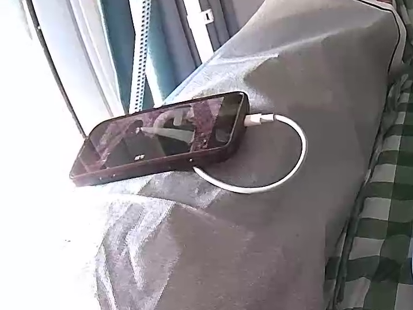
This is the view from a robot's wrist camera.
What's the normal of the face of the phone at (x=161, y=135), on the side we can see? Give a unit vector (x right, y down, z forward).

x=-0.32, y=-0.74, z=-0.59

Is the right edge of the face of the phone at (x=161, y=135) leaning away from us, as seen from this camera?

Nope

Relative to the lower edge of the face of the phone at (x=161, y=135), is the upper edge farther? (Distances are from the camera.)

Yep

